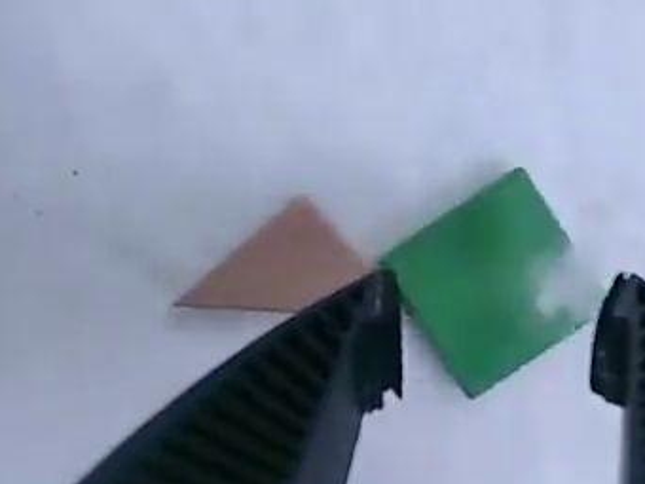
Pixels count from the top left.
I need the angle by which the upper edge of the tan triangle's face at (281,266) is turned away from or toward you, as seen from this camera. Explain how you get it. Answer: Normal (right, down, forward): [-0.06, 0.10, -0.99]
Result: toward me by 8°
